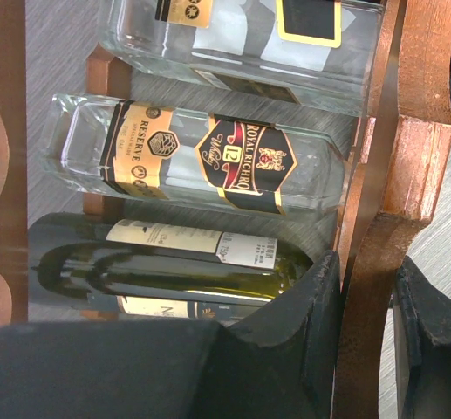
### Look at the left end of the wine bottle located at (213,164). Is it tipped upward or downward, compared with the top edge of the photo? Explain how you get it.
Ends: left (43,134); right (342,188)
Result: Upward.

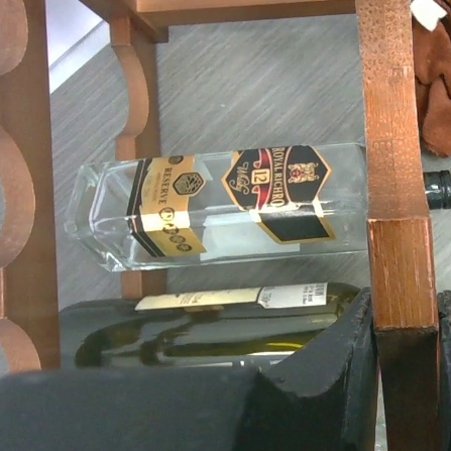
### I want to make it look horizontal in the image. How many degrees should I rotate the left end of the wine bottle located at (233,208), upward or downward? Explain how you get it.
Ends: left (65,226); right (368,194)
Result: Turn it upward by 6°.

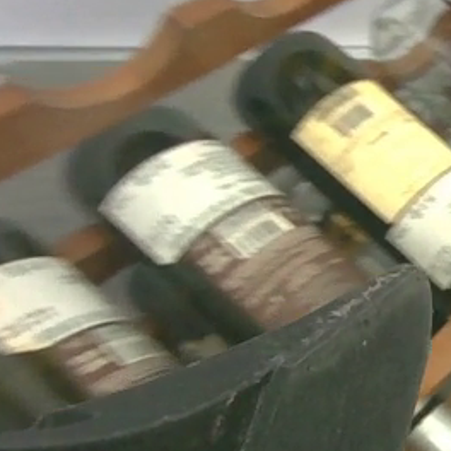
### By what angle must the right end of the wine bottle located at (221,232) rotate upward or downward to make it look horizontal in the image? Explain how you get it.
Ends: right (330,323); left (99,130)
Result: Turn it upward by 40°.

